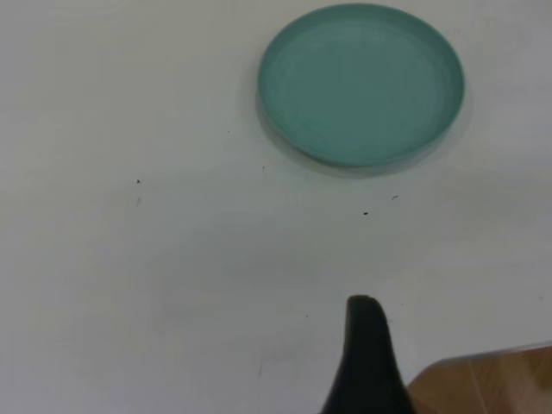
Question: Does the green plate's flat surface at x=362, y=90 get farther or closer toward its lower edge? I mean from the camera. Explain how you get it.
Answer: Normal (right, down, forward): (-0.03, -0.46, -0.89)
Result: closer

